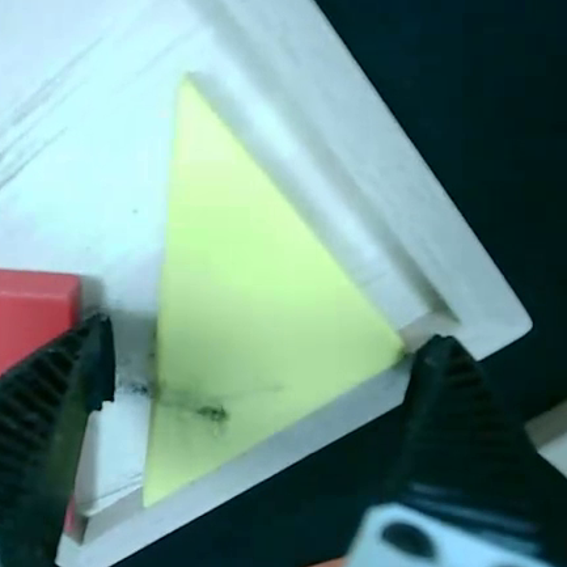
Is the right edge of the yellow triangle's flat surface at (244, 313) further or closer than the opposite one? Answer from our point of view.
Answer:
Further
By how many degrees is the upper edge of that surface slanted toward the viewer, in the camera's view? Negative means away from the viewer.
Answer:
34
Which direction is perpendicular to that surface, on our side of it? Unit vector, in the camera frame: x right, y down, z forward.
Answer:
[0.18, 0.52, -0.84]
